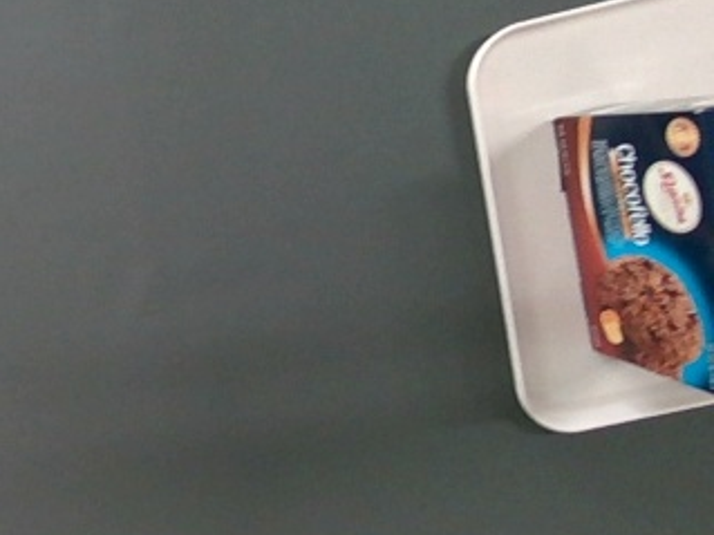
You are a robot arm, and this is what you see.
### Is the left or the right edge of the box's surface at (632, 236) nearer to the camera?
the right edge

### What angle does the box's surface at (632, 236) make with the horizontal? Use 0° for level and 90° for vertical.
89 degrees

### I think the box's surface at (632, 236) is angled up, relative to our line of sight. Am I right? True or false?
false

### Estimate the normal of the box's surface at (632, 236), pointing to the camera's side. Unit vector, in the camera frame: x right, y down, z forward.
x=-0.94, y=0.19, z=-0.28

